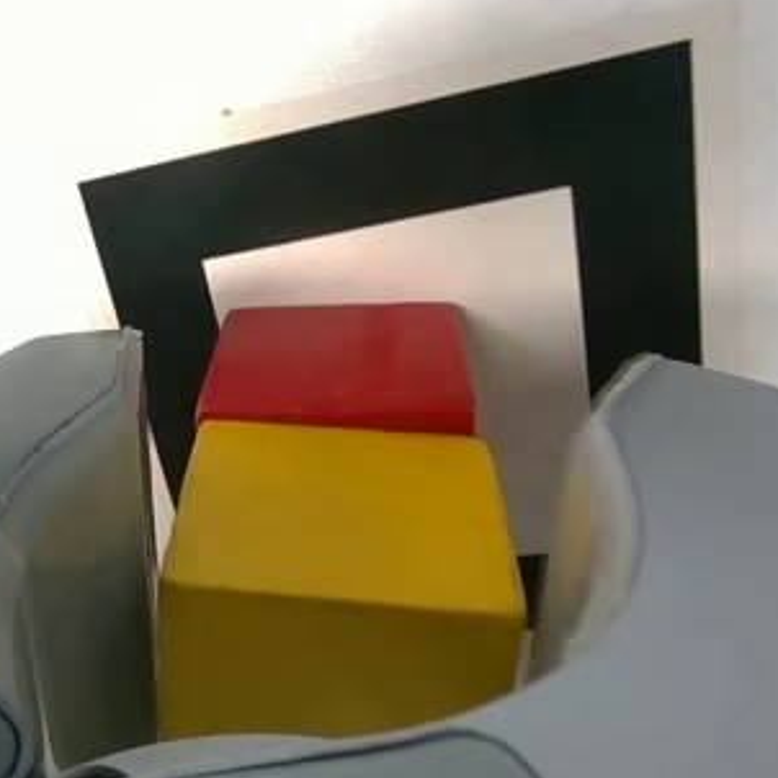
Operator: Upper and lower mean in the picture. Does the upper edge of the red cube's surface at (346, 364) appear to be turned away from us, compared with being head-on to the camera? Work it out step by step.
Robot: Normal (right, down, forward): (0.01, -0.90, -0.44)
Result: Yes.
